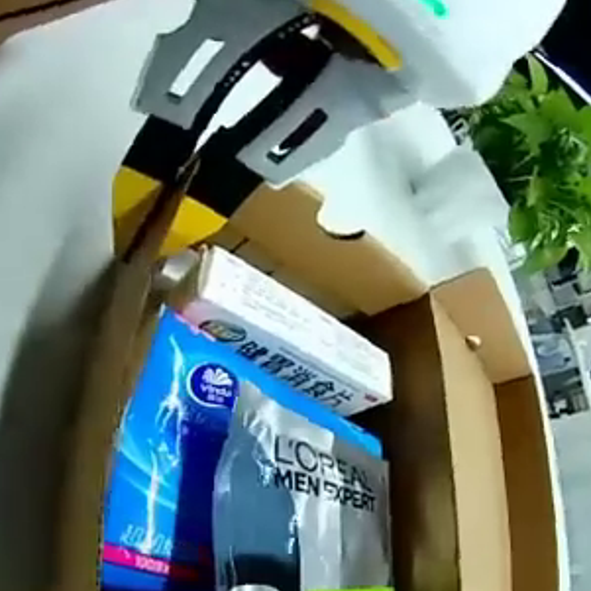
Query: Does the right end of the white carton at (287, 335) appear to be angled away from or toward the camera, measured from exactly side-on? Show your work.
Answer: Ends: right (388, 401); left (185, 273)
Axis, left to right (right, down, forward): [0.70, 0.52, 0.49]
Result: Away from the camera
